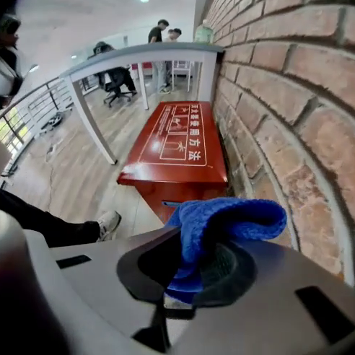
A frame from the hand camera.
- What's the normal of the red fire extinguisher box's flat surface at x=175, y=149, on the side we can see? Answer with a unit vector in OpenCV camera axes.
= x=-0.10, y=-0.55, z=-0.83
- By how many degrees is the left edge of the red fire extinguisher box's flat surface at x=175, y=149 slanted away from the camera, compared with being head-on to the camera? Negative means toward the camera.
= 9
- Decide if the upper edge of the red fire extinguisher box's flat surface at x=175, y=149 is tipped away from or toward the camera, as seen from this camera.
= Away.
